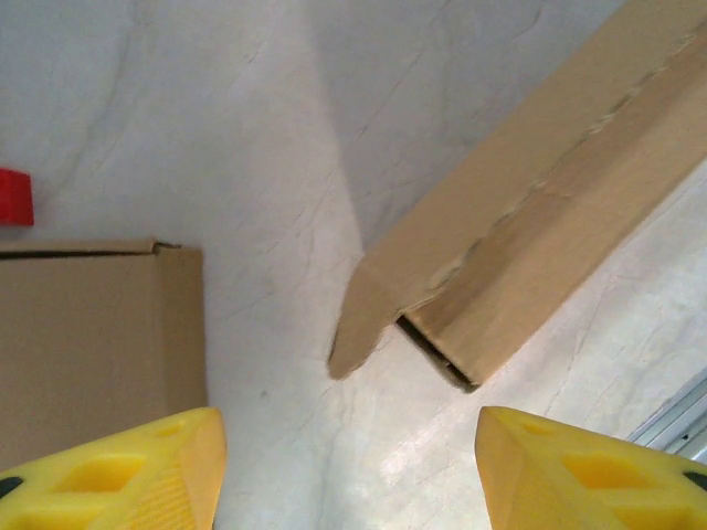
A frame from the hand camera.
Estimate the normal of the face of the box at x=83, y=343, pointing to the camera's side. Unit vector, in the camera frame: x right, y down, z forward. (0.03, 0.01, -1.00)
